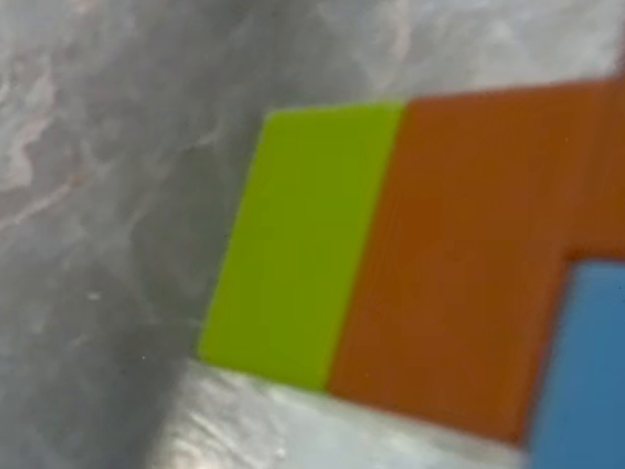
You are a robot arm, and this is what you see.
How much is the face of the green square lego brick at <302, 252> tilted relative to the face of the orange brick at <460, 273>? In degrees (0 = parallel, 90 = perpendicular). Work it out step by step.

Normal (right, down, forward): [-0.71, -0.28, -0.65]
Other normal: [-0.69, -0.24, -0.68]
Result: 3°

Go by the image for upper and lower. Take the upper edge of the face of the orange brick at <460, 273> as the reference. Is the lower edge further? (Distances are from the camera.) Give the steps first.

Normal (right, down, forward): [-0.69, -0.24, -0.68]
Result: No

